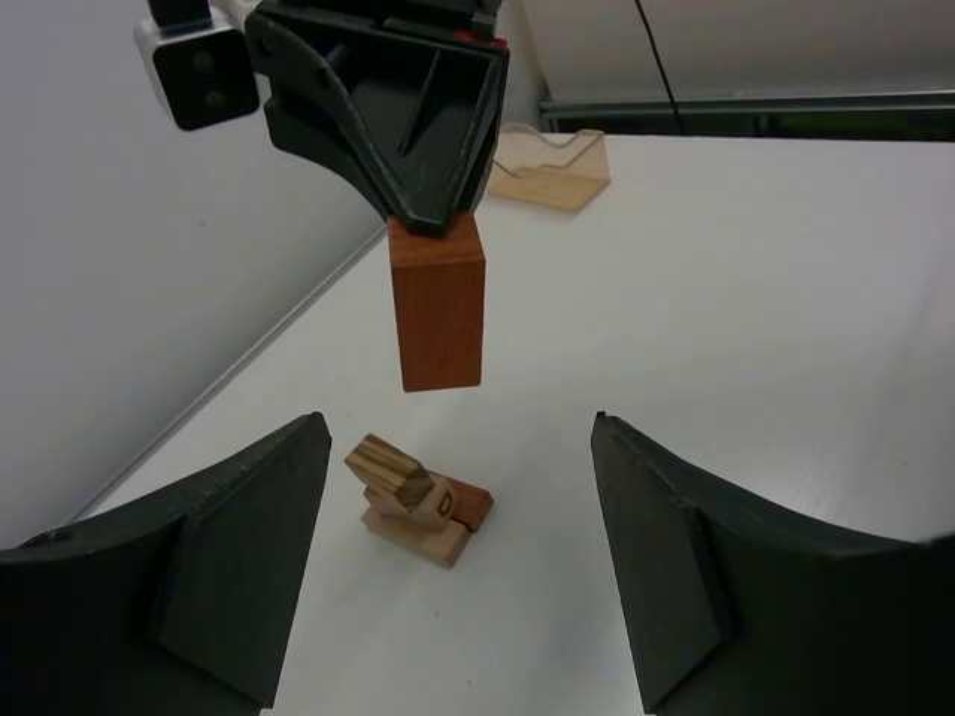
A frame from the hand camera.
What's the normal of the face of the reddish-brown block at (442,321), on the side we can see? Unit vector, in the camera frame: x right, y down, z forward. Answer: (0.12, 0.69, -0.71)
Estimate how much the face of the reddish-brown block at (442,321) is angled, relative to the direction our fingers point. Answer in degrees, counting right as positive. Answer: 7
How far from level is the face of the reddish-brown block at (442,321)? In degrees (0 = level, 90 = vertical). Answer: 88 deg
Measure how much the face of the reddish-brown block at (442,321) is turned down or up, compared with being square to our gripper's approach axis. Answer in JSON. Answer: {"direction": "up", "degrees": 5}
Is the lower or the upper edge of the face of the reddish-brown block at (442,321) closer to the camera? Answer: upper
